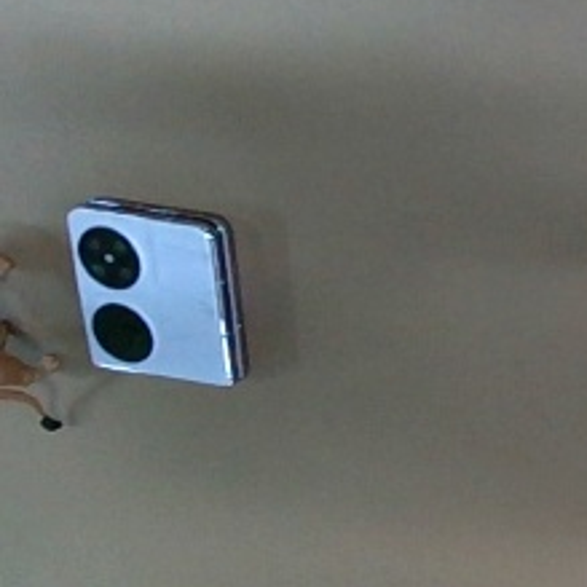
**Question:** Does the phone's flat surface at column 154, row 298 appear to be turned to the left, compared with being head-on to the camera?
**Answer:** yes

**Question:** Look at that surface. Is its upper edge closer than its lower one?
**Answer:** yes

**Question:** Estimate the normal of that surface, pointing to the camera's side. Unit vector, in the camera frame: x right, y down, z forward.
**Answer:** [-0.55, 0.37, -0.75]

